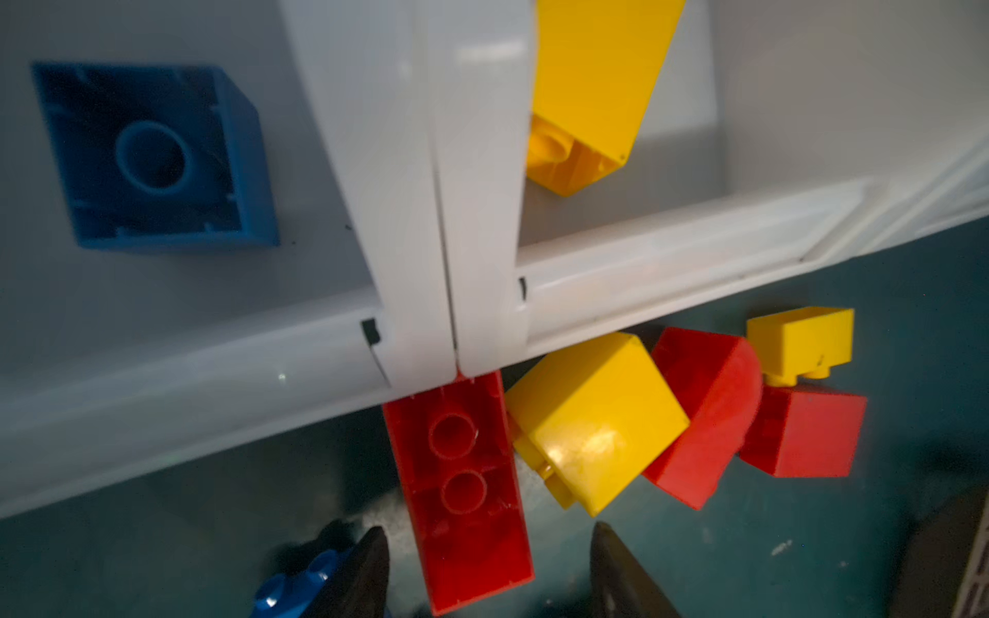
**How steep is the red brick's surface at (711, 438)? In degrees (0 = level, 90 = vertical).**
3°

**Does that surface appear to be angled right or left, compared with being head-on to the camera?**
Right

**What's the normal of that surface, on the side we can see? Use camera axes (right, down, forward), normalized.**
[0.23, 0.05, -0.97]

